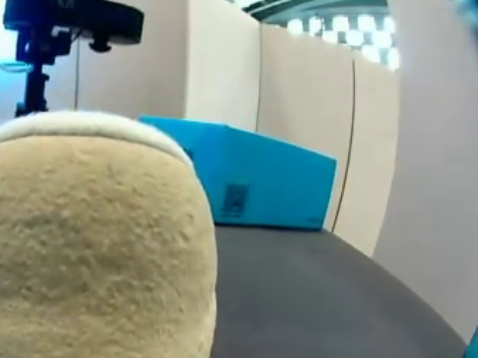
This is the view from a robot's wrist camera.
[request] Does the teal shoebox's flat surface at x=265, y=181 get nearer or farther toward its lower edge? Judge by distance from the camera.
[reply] Farther.
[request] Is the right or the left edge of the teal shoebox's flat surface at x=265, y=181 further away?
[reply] The right edge.
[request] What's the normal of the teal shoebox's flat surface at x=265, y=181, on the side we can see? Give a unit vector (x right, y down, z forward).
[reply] x=0.60, y=0.23, z=-0.77
